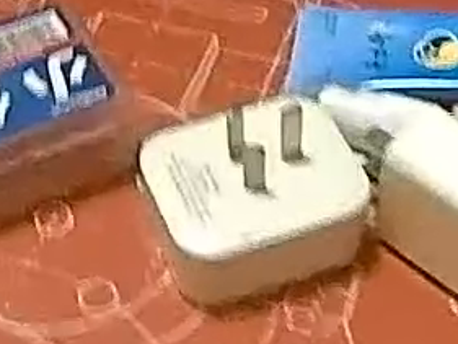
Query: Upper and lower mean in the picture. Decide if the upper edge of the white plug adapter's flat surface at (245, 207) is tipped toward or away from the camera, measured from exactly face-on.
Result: Away.
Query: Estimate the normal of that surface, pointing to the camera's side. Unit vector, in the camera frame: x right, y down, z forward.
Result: [0.00, -0.61, -0.79]
